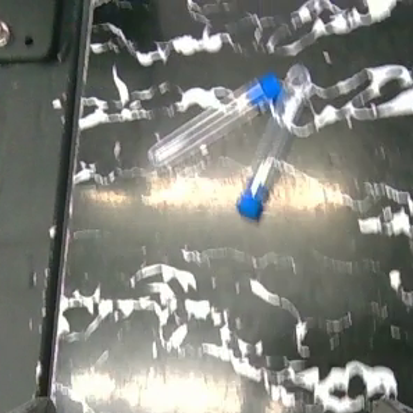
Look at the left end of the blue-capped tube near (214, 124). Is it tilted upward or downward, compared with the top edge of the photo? down
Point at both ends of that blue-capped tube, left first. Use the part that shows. (151, 163) and (280, 83)
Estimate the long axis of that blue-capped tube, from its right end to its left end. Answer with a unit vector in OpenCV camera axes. [-0.86, 0.50, 0.09]
